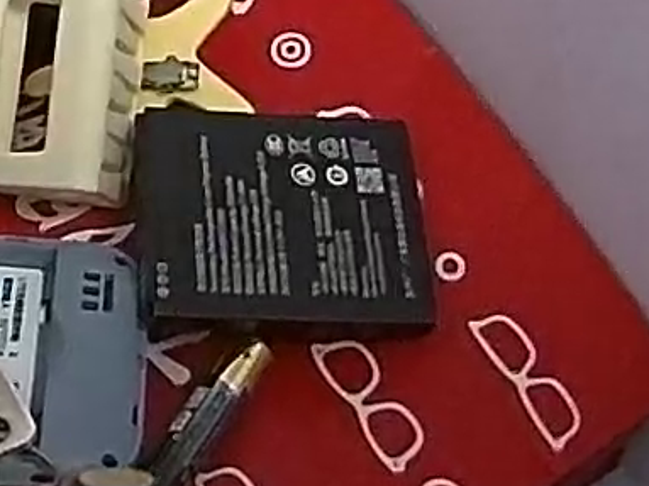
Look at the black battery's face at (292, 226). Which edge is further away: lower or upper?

Upper.

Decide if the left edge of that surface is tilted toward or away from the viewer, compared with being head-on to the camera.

Toward.

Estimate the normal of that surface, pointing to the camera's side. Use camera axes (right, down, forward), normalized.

(0.28, -0.50, -0.82)

